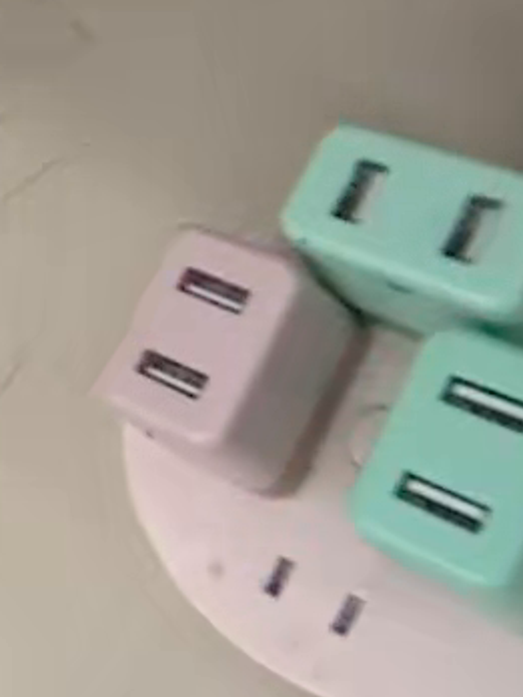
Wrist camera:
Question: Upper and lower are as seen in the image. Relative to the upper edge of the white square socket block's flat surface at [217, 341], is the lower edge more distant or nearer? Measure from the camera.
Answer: nearer

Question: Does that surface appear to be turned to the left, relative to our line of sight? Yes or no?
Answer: yes

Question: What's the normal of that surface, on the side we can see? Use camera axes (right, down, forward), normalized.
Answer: [-0.28, -0.24, -0.93]

